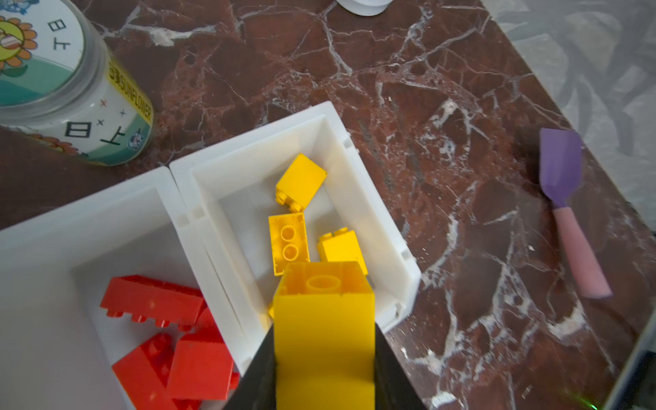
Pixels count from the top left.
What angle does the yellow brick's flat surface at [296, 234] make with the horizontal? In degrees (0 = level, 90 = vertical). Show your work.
Normal (right, down, forward): [0.16, -0.17, -0.97]
Up: [0.22, -0.20, -0.96]
Result: 4 deg

